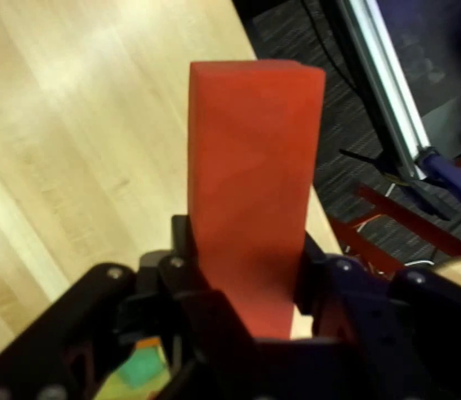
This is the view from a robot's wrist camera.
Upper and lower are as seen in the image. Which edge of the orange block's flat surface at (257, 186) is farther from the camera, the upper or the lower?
Lower.
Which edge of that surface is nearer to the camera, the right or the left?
Left.
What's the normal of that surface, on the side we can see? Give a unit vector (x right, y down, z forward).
x=0.12, y=0.38, z=-0.92
